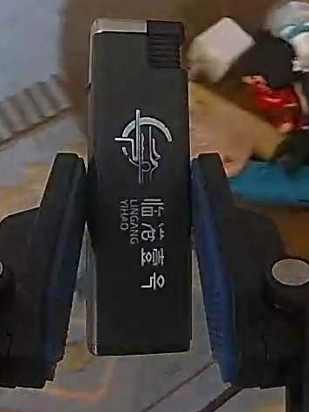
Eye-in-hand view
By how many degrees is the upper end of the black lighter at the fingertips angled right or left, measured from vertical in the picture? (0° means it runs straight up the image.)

Left by 1 deg.

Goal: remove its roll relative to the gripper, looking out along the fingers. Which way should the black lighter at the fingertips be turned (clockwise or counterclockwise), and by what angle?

Turn it clockwise by 1 deg.

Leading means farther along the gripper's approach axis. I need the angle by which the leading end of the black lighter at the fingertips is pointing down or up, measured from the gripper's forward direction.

Up by 54 deg.

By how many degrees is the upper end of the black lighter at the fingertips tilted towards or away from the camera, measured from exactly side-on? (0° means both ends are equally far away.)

Away from the camera by 5 deg.

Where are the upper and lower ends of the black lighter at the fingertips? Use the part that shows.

(138,18) and (143,355)

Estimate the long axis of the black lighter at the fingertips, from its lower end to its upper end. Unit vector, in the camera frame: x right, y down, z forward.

[-0.02, -1.00, 0.04]

